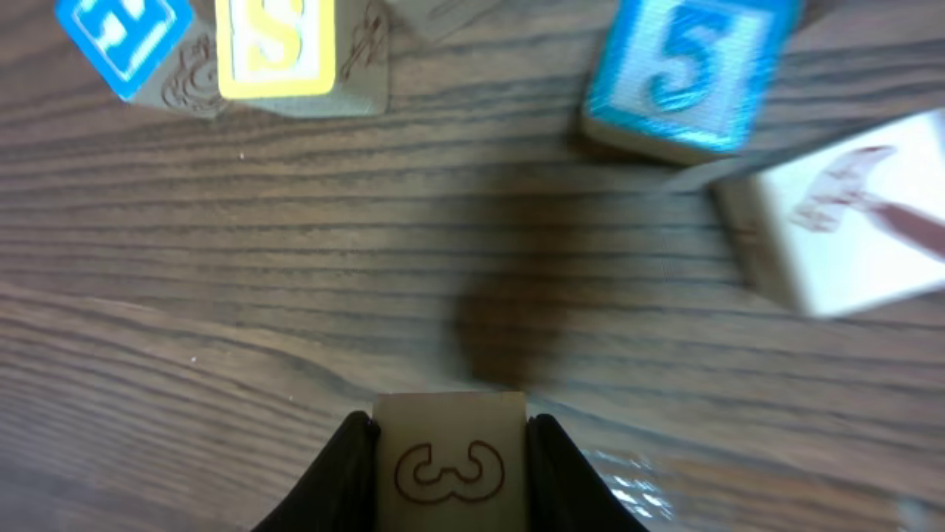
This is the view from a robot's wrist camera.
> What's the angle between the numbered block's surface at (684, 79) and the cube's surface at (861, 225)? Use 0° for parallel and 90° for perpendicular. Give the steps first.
Normal (right, down, forward): [-0.23, 0.14, -0.96]
Other normal: [-0.24, 0.15, -0.96]
Result: 1 degree
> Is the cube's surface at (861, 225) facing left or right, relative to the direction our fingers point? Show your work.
Normal (right, down, forward): [-0.24, 0.15, -0.96]
Fingers: [0.00, -0.42, 0.91]
Result: left
